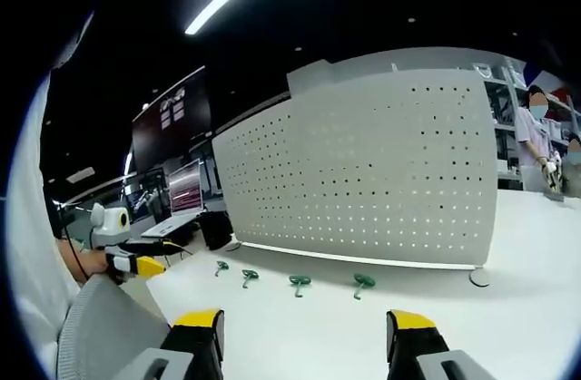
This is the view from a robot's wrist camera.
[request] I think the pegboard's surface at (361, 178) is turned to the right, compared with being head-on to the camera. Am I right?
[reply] no
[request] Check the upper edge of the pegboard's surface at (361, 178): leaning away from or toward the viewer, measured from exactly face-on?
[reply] toward
